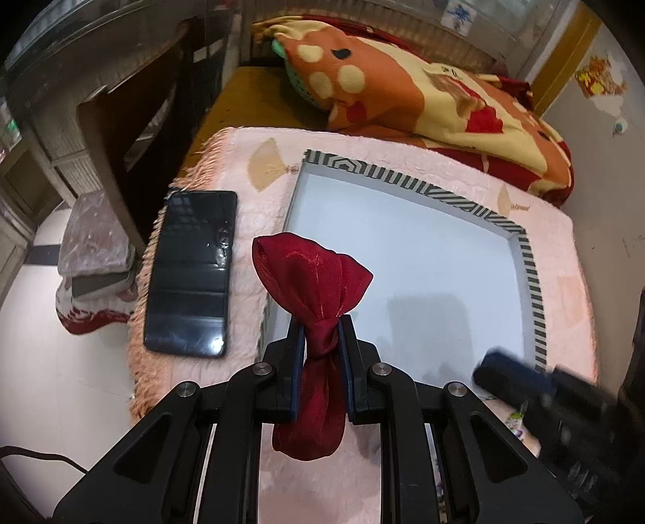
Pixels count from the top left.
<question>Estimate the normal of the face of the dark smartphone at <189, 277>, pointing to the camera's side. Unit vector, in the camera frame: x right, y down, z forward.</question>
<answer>(0.21, -0.39, -0.90)</answer>
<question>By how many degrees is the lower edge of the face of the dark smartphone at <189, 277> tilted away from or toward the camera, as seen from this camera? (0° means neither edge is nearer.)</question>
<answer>toward the camera by 20 degrees</answer>
